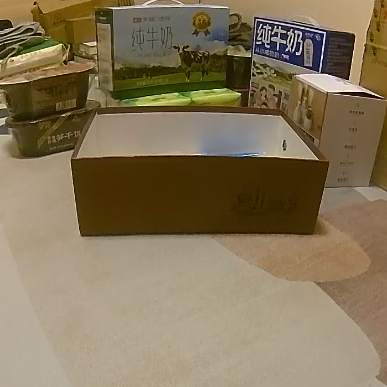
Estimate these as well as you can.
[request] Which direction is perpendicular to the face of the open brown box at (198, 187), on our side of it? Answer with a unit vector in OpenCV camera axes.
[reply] [0.08, 0.46, -0.88]
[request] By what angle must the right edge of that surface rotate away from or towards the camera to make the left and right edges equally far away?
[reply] turn it towards the camera by 6 degrees
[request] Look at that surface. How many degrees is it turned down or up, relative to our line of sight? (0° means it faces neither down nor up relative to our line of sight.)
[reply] down by 27 degrees
